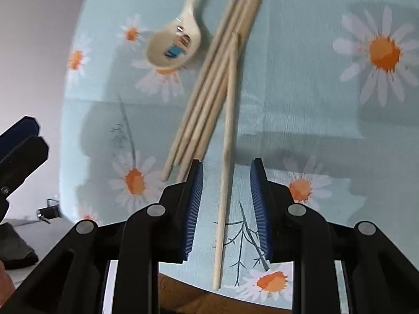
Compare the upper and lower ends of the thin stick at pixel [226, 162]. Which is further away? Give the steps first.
Ends: lower [215, 290]; upper [235, 33]
Axis, upper to lower (right, down, forward): [-0.07, 0.98, 0.16]
Result: Lower.
